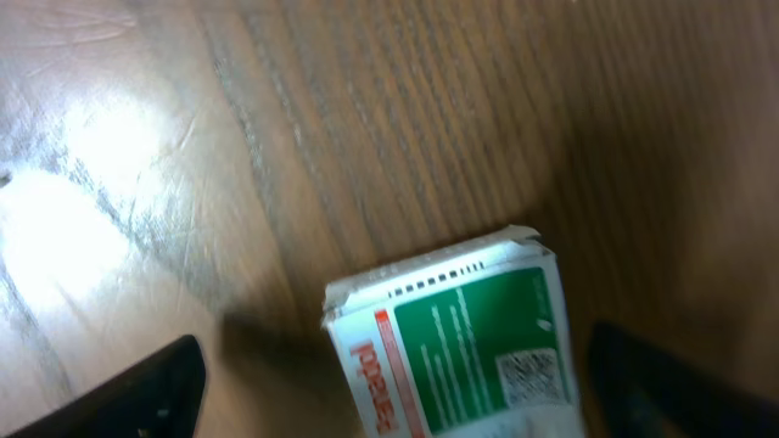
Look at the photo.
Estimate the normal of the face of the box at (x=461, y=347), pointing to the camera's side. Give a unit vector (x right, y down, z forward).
x=0.09, y=0.16, z=-0.98
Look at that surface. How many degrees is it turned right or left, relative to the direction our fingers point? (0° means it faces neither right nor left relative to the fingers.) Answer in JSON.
{"direction": "right", "degrees": 5}
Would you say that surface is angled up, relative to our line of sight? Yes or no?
No
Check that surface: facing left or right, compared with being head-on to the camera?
Right
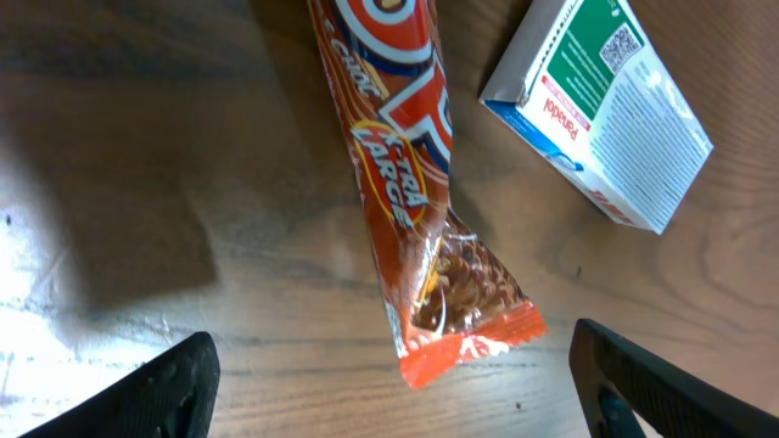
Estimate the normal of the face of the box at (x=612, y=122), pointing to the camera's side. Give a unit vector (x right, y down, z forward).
x=0.47, y=0.27, z=-0.84
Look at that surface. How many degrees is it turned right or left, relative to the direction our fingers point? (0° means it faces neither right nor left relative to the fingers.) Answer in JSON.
{"direction": "right", "degrees": 28}
